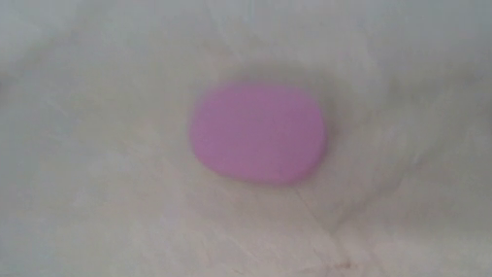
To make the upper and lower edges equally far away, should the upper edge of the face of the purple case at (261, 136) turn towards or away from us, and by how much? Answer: Turn it towards us by 13°
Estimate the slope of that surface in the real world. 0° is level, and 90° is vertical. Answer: 1°
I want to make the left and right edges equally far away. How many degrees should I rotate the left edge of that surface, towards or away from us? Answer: Turn it towards us by 14°
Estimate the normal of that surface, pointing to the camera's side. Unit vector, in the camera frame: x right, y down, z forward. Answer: [-0.27, -0.21, -0.94]
